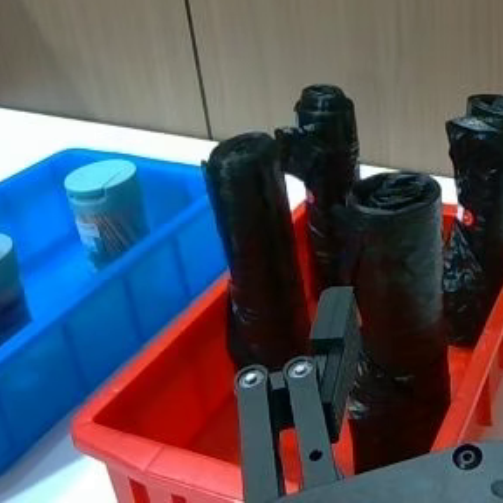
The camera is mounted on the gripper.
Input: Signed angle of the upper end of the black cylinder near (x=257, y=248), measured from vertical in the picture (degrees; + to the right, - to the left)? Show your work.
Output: Ends: upper (x=243, y=134); lower (x=273, y=369)
Result: -7
